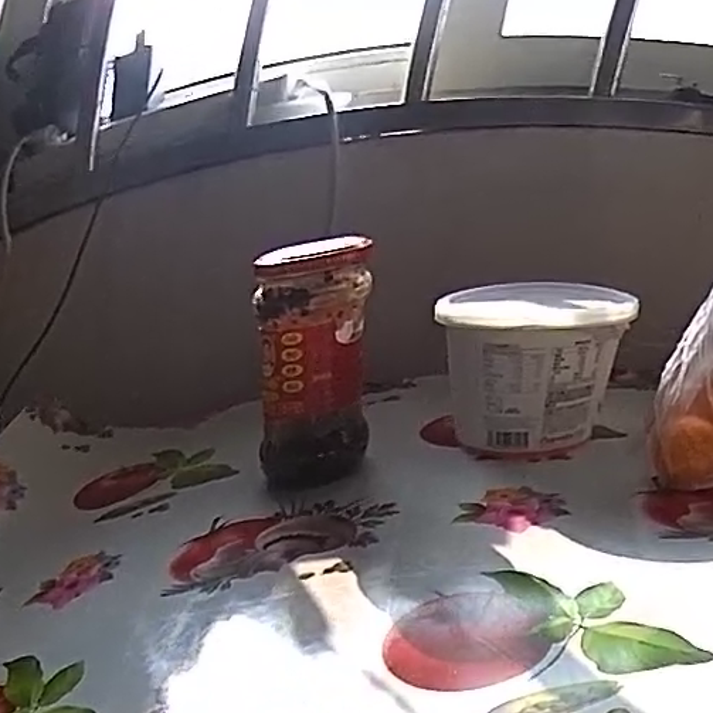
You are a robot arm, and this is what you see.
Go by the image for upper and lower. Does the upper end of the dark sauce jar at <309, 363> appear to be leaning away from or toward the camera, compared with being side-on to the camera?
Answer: toward
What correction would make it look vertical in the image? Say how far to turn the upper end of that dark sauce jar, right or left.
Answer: turn it left by 1°
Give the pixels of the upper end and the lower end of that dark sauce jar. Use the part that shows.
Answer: <314, 240> and <312, 486>
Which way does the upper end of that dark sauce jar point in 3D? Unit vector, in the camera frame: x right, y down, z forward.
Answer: x=-0.05, y=-0.97, z=-0.23
